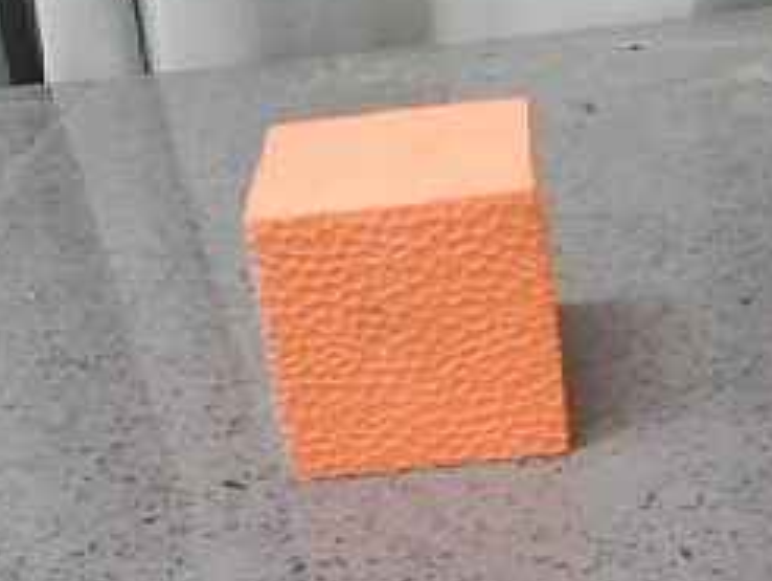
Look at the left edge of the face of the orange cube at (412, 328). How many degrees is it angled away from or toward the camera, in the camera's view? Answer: 1 deg away from the camera.
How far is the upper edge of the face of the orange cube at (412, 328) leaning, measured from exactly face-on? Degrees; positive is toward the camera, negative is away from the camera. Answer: 25
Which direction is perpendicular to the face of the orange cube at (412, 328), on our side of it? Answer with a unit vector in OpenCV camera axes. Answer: (-0.02, 0.41, -0.91)
